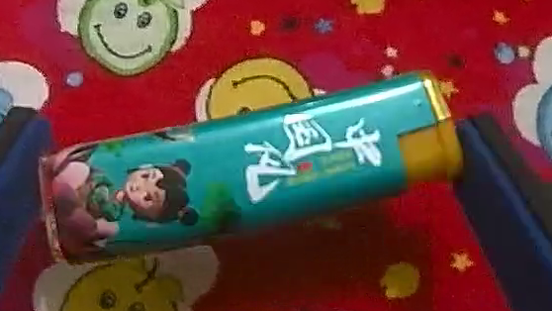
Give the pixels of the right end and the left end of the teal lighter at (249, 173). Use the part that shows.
(451, 117) and (43, 213)
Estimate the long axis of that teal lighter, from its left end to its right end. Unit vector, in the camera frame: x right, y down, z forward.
[0.96, -0.24, 0.11]
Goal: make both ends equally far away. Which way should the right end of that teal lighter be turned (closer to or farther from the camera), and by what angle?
Turn it 4 degrees closer to the camera
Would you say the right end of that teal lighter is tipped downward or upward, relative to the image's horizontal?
Up
